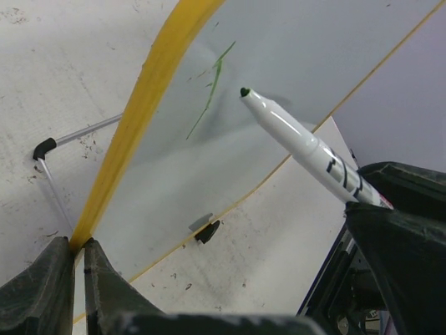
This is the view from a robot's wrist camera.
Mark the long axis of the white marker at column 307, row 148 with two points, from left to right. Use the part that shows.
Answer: column 241, row 89 and column 381, row 215
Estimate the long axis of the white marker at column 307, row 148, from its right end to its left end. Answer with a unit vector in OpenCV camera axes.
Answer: (-0.70, -0.63, -0.34)
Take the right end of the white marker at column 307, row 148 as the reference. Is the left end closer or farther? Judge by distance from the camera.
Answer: closer
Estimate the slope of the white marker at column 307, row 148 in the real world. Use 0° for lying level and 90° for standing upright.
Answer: 9°
